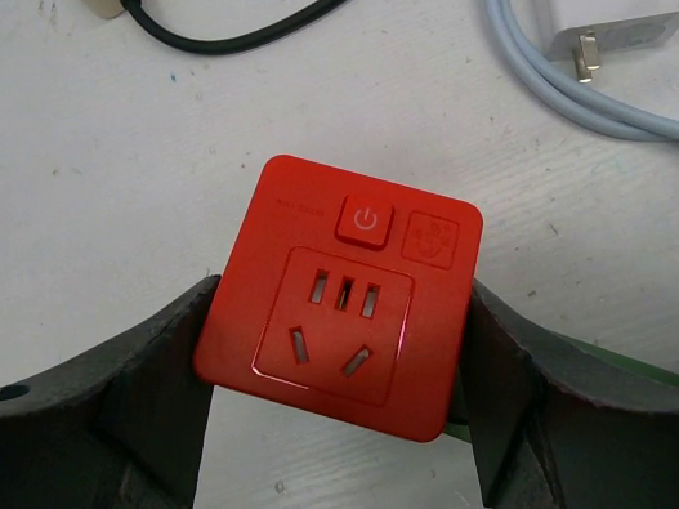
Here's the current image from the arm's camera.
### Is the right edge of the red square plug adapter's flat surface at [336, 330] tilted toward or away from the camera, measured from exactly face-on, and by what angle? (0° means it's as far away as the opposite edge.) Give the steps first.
Normal (right, down, forward): [-0.04, -0.23, -0.97]
Result: 3° toward

